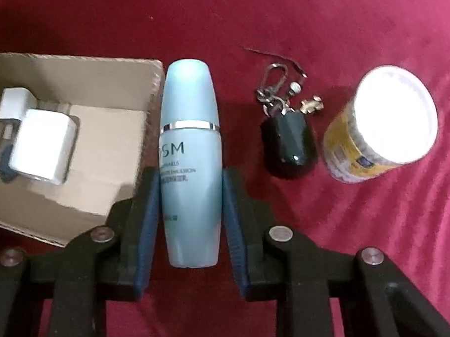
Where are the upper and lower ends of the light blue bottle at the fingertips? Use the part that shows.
<190, 59> and <193, 267>
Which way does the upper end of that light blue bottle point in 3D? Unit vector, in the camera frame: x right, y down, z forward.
[-0.03, -1.00, 0.07]
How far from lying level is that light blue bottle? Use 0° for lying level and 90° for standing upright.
10 degrees
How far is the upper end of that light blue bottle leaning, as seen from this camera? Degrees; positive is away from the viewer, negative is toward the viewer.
6
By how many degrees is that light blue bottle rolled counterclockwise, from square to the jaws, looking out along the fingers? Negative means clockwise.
1
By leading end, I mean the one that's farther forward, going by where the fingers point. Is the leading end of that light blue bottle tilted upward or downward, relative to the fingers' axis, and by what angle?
57 degrees up
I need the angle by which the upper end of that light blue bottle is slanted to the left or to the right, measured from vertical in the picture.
1 degree left
